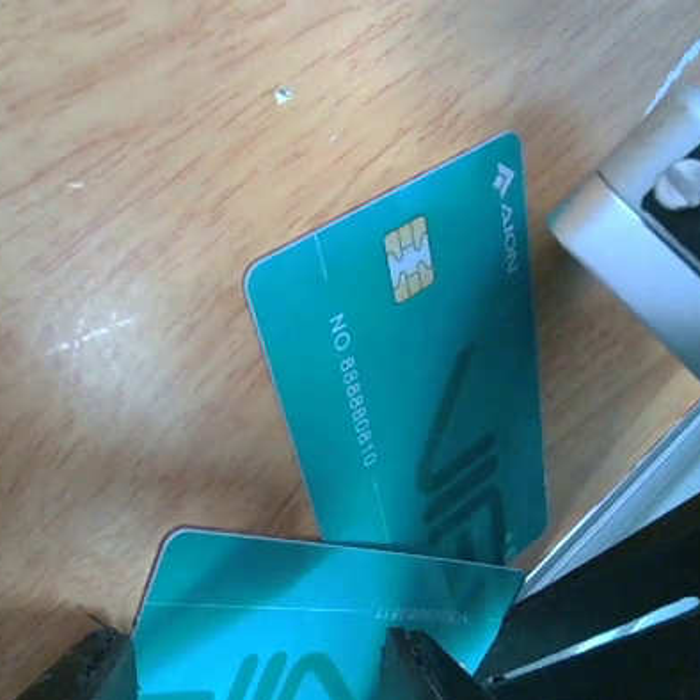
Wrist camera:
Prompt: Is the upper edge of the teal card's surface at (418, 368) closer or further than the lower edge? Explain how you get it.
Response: Normal (right, down, forward): [0.65, 0.24, -0.72]
Result: closer

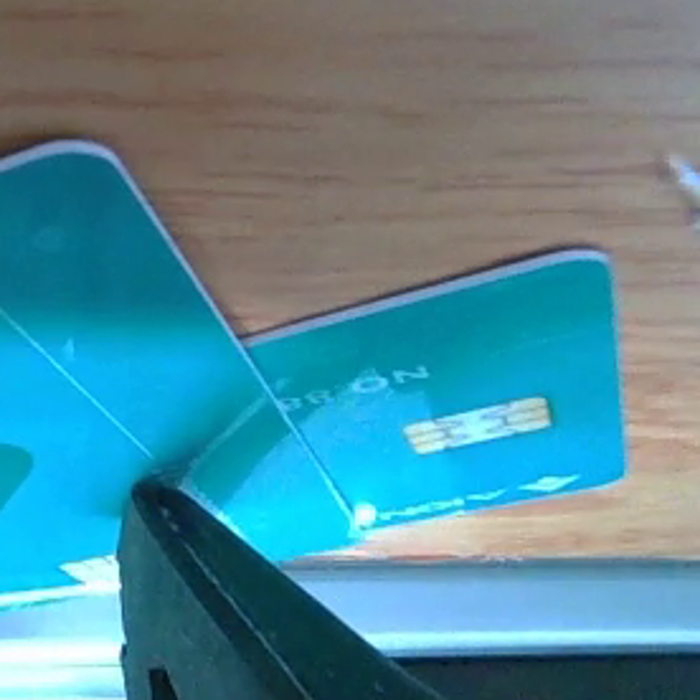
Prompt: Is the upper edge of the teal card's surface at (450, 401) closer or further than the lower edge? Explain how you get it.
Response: Normal (right, down, forward): [0.27, 0.88, -0.39]
Result: closer

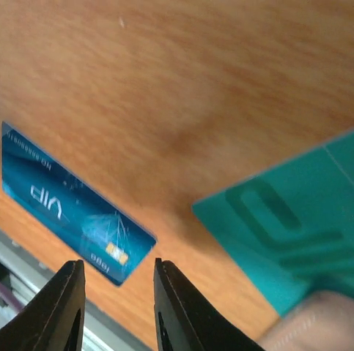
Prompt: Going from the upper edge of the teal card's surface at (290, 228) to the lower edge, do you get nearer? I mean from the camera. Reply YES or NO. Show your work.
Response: Normal (right, down, forward): [-0.42, 0.51, -0.76]
Result: NO

